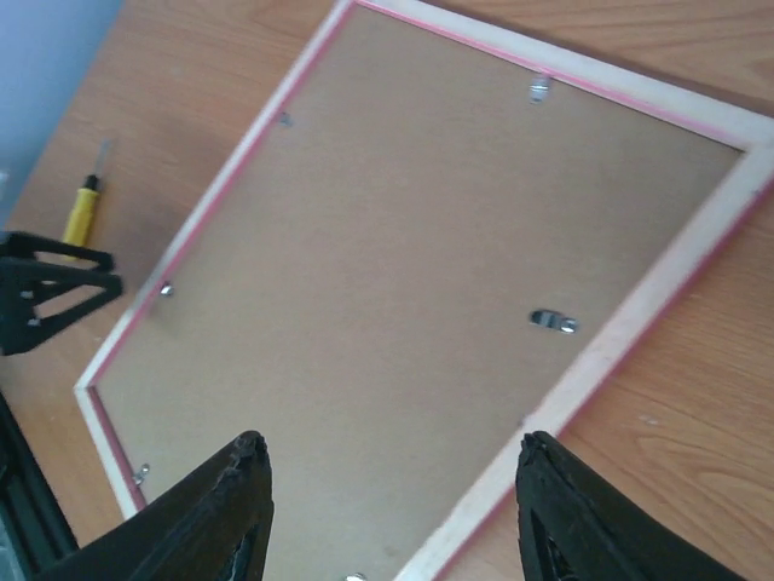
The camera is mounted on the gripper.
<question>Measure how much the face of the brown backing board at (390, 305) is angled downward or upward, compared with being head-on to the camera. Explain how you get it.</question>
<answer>Normal (right, down, forward): [-0.50, -0.26, -0.82]
Result: Up by 16°.</answer>
